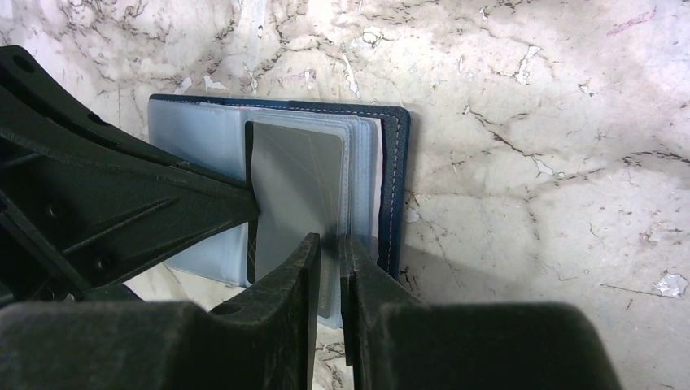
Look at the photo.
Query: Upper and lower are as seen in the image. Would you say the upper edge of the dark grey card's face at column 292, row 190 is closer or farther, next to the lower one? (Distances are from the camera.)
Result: closer
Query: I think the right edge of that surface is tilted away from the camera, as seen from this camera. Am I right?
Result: no
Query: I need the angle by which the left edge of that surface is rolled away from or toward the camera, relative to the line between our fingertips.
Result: 31° away from the camera
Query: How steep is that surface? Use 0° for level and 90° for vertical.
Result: 3°
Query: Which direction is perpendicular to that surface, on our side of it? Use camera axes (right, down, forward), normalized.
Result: (-0.51, 0.20, -0.84)
